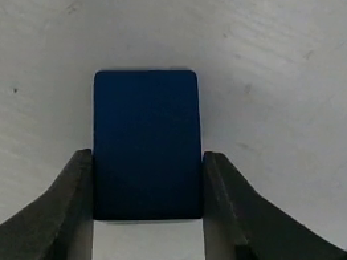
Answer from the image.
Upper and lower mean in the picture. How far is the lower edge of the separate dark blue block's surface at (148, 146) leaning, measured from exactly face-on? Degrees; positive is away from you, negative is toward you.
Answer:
-1
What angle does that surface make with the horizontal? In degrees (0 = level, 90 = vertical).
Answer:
35 degrees
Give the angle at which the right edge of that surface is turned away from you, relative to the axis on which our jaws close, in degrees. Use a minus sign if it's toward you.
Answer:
0
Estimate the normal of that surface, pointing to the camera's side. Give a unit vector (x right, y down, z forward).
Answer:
(0.03, -0.05, -1.00)
